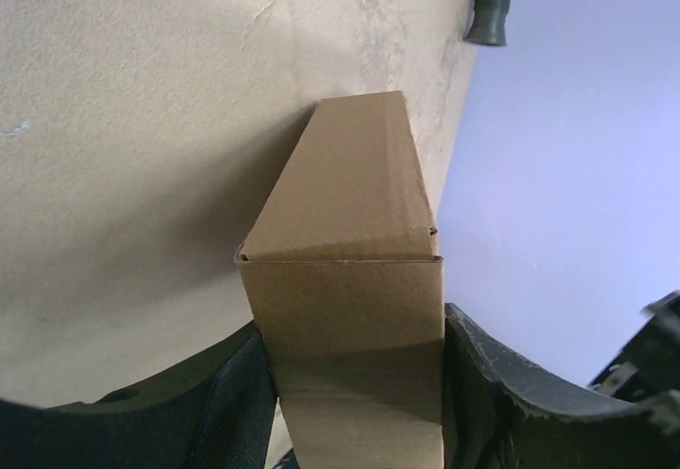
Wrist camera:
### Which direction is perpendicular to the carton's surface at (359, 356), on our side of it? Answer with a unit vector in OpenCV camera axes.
x=-0.10, y=0.48, z=-0.87

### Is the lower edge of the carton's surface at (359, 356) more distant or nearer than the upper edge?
more distant

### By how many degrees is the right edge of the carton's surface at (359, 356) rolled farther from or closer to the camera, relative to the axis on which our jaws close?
1 degree closer

